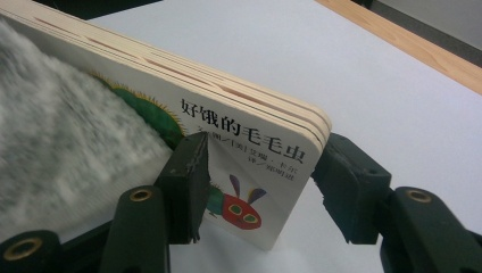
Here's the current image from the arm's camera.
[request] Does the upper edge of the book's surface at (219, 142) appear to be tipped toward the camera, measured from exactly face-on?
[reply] yep
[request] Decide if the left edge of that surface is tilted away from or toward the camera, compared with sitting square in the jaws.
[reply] away from the camera
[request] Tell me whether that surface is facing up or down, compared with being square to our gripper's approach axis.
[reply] down
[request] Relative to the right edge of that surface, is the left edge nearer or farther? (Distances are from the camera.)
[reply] farther
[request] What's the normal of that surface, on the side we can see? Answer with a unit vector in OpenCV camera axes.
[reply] [-0.44, 0.62, -0.65]
